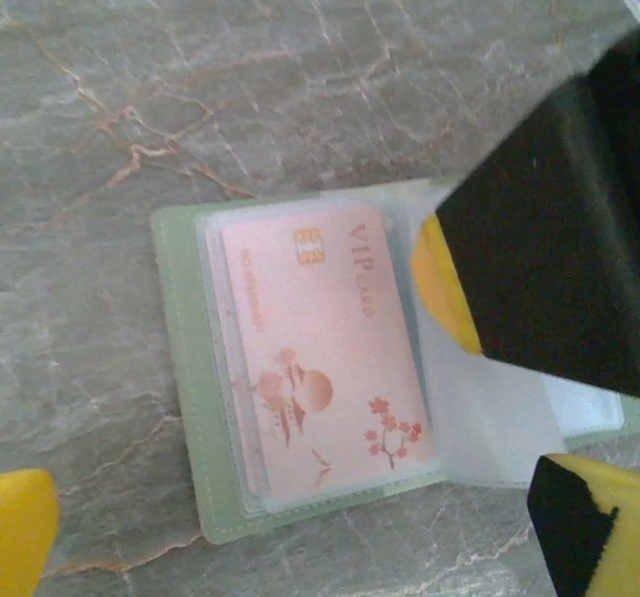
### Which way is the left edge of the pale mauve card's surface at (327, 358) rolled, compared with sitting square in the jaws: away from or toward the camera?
Toward the camera.

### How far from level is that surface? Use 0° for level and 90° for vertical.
4 deg.

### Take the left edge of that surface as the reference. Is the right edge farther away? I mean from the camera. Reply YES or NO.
YES

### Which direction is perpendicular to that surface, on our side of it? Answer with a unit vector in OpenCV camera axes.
[0.27, -0.15, -0.95]

